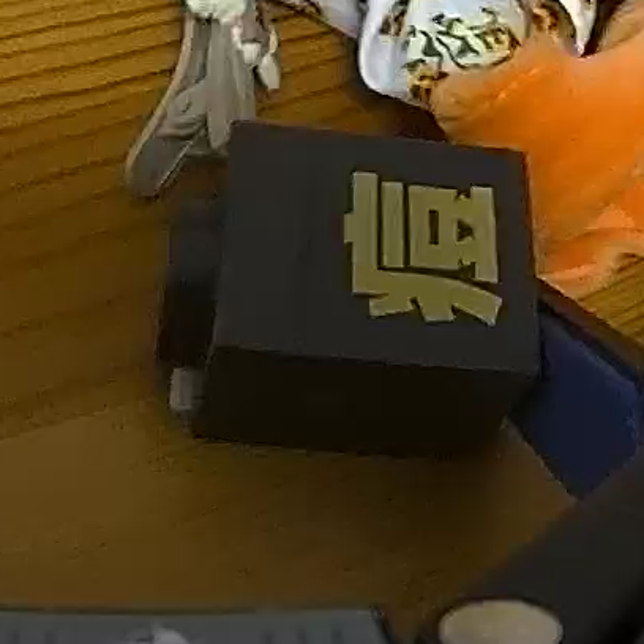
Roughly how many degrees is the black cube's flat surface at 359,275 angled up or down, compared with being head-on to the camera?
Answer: up by 30 degrees
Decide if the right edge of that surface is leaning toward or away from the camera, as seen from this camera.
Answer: away from the camera
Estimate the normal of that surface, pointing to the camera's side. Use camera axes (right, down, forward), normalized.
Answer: [0.11, -0.46, -0.88]
